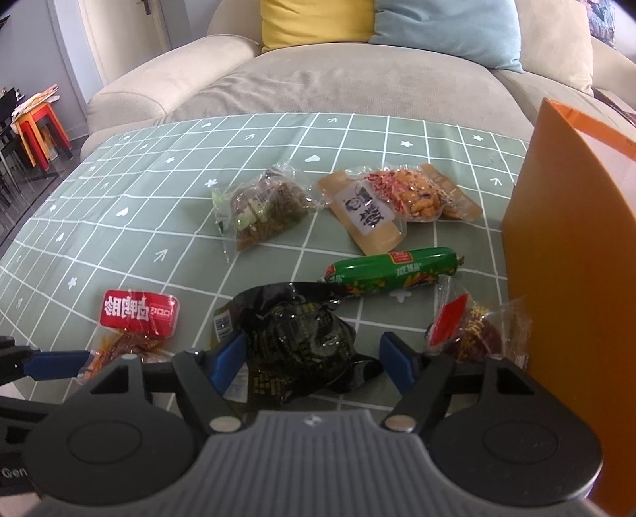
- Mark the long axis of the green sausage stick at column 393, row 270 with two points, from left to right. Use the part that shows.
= column 322, row 282 and column 463, row 258
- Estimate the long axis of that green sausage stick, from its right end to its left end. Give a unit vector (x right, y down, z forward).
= [-0.99, 0.15, -0.04]
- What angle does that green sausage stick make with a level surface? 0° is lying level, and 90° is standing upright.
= 0°
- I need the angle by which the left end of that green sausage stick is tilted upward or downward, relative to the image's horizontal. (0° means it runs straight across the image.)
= down by 9°
